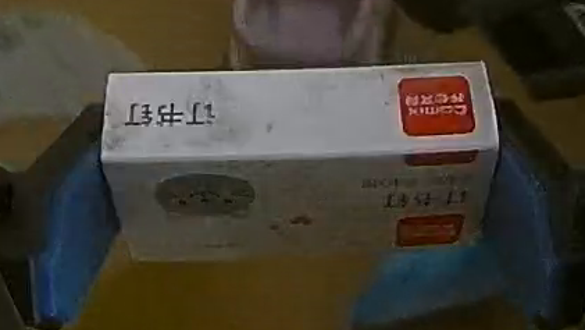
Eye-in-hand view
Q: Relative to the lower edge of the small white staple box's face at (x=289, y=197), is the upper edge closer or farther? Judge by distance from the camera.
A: closer
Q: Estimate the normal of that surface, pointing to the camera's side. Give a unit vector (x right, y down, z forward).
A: x=0.02, y=0.77, z=-0.63
